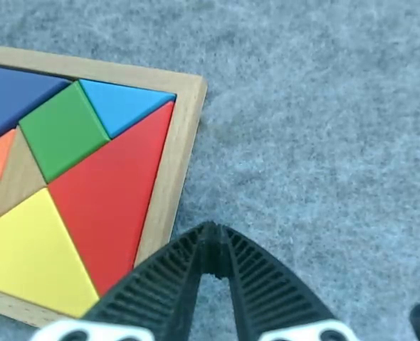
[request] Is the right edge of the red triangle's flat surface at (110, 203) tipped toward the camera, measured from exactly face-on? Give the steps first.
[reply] Normal (right, down, forward): x=-0.20, y=-0.14, z=-0.97
Result: yes
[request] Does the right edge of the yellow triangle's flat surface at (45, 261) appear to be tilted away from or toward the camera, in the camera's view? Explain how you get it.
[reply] Normal (right, down, forward): x=-0.25, y=-0.13, z=-0.96
Result: toward
